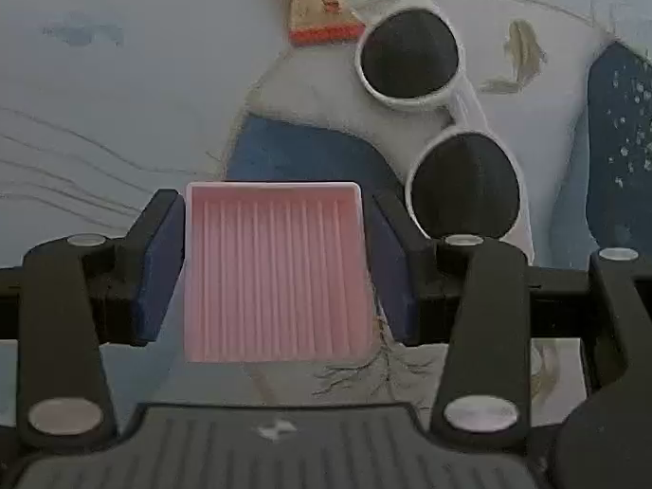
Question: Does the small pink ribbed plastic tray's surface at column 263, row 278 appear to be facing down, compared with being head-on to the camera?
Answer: No

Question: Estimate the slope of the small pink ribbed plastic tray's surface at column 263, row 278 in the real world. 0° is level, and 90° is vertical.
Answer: 12°

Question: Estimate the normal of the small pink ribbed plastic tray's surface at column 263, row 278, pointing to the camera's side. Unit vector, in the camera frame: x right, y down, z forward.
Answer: [0.09, -0.23, -0.97]

